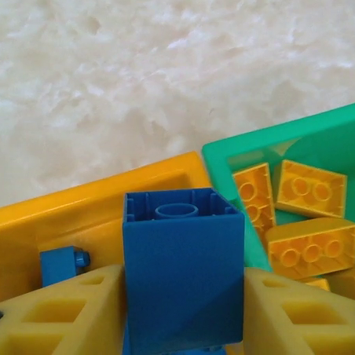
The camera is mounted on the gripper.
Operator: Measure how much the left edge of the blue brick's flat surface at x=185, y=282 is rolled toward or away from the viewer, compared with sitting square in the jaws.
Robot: toward the viewer by 8°
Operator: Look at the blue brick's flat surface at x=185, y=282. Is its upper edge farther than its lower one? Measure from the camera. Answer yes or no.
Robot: no
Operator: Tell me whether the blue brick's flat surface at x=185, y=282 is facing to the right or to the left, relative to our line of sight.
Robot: to the right
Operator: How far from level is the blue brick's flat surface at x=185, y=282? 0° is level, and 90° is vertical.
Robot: 24°
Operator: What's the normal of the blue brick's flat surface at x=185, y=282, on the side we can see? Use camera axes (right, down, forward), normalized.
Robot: x=0.12, y=0.16, z=-0.98
